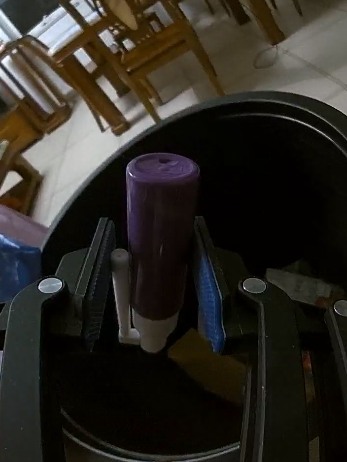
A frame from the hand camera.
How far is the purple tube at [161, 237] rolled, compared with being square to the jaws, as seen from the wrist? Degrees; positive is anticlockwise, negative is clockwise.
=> -2
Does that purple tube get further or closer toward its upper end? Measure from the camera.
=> closer
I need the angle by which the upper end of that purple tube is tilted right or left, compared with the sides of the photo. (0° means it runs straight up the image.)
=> right by 4°
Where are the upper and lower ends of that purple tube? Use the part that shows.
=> [166, 153] and [155, 320]
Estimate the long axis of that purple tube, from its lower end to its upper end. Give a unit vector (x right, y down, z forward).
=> [0.07, -0.85, -0.52]
